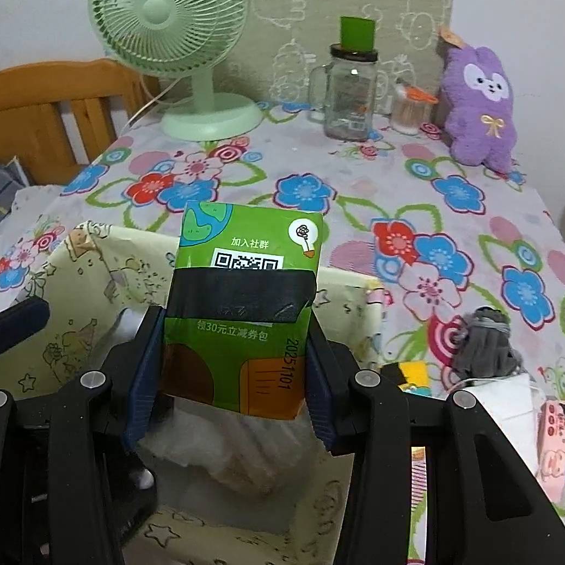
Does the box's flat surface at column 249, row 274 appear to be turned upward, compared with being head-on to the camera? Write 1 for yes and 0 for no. 1
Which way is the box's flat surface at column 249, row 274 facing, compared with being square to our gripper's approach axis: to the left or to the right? to the left
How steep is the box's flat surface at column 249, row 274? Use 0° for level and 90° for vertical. 20 degrees
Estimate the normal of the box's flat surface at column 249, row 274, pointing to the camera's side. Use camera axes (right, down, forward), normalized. [-0.02, -0.33, -0.94]
